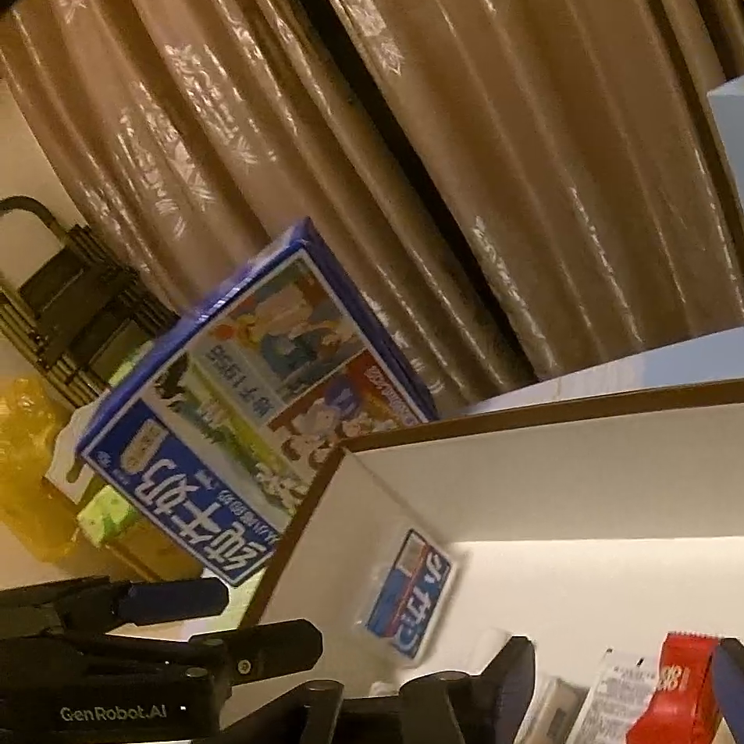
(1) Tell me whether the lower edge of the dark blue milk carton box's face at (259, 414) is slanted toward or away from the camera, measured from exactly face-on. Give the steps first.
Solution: Normal (right, down, forward): (0.07, 0.43, -0.90)
Result: Away from the camera
